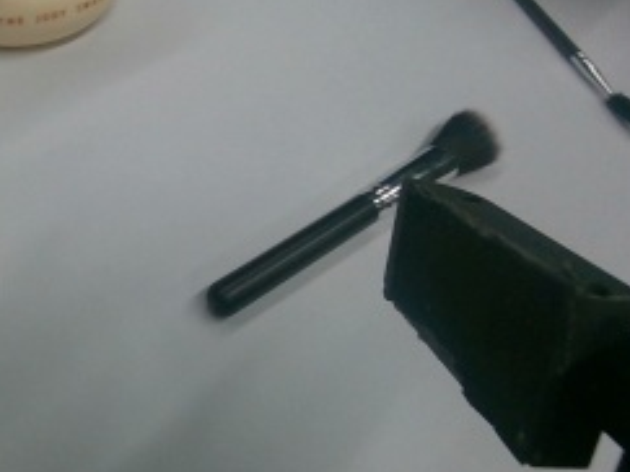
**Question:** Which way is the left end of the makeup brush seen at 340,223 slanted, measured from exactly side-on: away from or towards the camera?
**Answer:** towards the camera

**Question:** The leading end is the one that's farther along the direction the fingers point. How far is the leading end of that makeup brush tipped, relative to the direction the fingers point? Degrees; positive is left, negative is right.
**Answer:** -59

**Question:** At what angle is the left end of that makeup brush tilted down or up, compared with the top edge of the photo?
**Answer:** down by 33 degrees

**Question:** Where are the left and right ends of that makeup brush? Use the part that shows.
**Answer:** 210,309 and 487,126

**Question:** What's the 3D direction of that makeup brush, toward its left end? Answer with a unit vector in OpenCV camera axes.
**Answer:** [-0.67, 0.46, -0.58]

